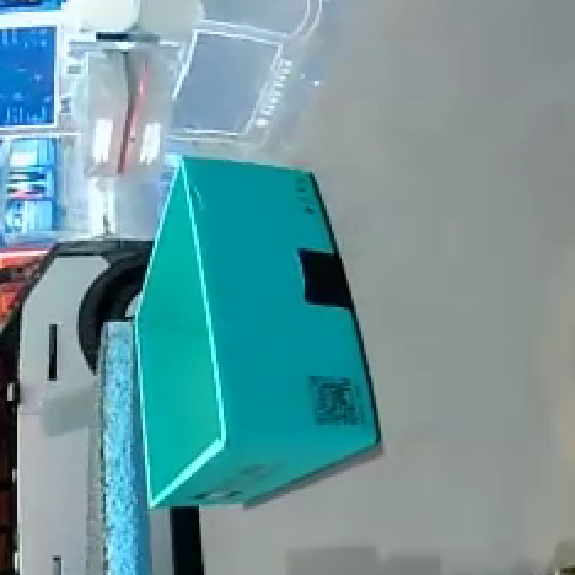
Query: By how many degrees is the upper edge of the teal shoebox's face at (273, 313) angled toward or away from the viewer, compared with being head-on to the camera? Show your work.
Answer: Normal (right, down, forward): [0.40, -0.51, -0.76]
Result: 31° away from the viewer
